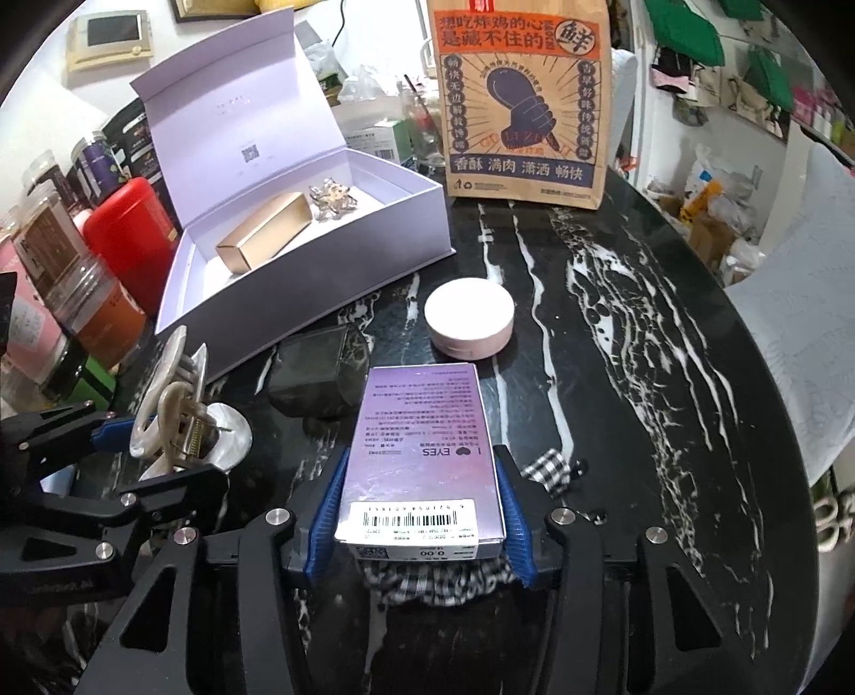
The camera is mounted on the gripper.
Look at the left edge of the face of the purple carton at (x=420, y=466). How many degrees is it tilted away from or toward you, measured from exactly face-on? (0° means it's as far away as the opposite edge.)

5° away from me

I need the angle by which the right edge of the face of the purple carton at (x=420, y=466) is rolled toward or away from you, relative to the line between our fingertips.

4° toward me

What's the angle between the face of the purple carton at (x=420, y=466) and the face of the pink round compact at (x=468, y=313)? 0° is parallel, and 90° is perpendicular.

21°

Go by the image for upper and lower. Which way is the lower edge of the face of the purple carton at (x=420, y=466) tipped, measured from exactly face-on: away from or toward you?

Toward me

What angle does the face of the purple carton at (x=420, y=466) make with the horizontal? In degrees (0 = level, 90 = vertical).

20°

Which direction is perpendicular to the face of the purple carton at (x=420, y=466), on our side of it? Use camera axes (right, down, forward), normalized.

(-0.05, -0.85, -0.52)

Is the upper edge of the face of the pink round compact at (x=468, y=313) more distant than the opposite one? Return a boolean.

True

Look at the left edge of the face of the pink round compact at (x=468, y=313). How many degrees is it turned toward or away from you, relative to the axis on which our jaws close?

11° away from me

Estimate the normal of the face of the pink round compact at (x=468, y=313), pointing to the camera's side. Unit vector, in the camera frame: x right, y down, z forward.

(-0.17, -0.62, -0.77)

